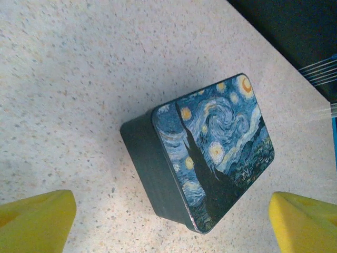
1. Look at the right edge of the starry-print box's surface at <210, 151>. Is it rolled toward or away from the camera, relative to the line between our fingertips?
Away.
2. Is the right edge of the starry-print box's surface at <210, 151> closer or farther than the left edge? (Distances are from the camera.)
Farther.
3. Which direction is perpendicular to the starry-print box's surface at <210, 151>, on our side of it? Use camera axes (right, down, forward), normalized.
(0.58, -0.16, -0.80)
